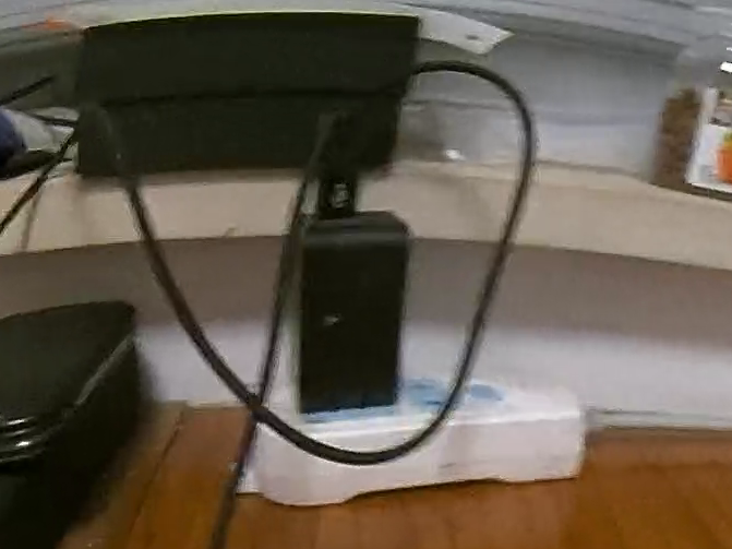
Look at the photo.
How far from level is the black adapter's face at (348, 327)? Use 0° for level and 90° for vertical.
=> 88 deg.
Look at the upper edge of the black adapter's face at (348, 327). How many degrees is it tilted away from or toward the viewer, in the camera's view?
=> 20 deg toward.
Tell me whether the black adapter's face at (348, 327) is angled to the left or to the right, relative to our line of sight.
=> Right.
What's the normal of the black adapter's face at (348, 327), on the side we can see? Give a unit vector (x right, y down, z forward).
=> [0.15, 0.28, -0.95]
